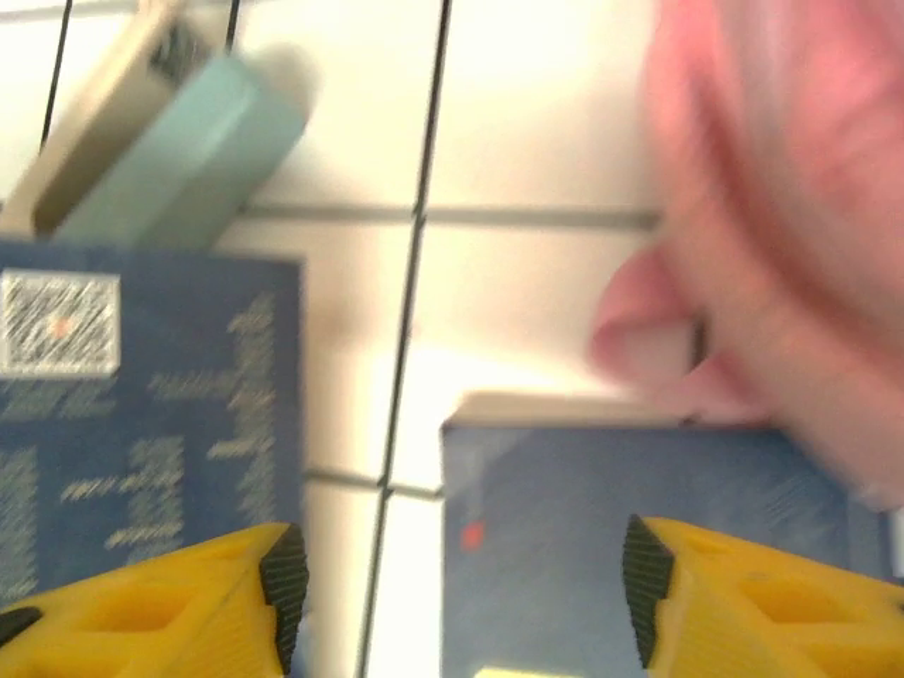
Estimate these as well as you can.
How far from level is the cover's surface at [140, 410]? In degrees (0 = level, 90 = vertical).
51 deg.
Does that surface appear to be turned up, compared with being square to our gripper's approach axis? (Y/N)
Y
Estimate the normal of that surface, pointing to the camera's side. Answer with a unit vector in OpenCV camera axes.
(0.55, -0.01, -0.83)
